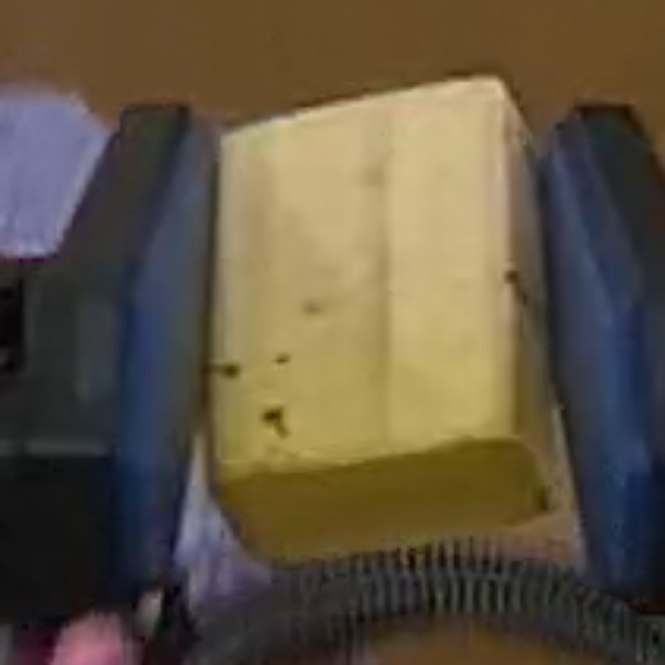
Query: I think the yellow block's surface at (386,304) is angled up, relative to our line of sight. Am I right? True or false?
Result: true
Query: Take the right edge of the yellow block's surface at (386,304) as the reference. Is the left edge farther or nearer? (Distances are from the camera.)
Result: farther
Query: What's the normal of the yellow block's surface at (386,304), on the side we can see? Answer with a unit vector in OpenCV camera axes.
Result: (-0.26, -0.51, -0.82)
